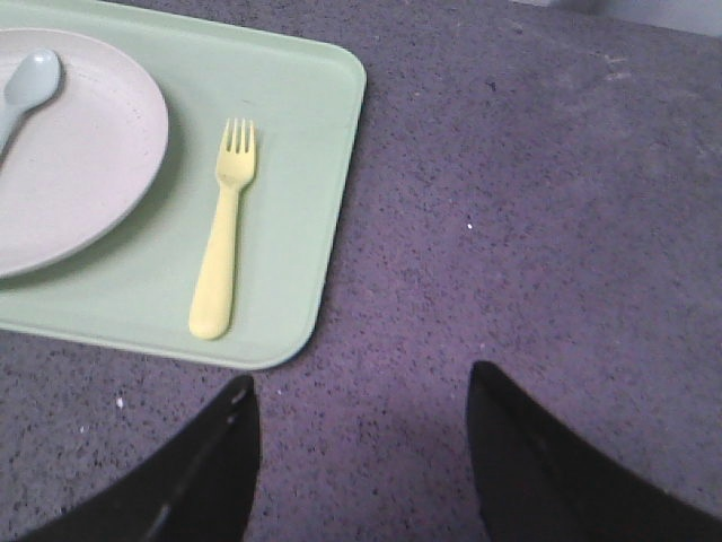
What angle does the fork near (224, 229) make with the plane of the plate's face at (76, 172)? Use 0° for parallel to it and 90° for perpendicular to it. 2°
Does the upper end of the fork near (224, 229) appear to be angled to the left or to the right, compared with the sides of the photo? Right
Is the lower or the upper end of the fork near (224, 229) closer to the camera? Lower
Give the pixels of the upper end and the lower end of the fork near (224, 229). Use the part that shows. (241, 118) and (207, 339)
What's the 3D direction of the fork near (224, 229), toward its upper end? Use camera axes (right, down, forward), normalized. [-0.01, -0.86, 0.51]
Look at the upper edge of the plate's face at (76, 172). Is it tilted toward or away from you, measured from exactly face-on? Away
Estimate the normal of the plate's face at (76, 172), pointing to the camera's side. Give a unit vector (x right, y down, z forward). [0.11, -0.48, -0.87]
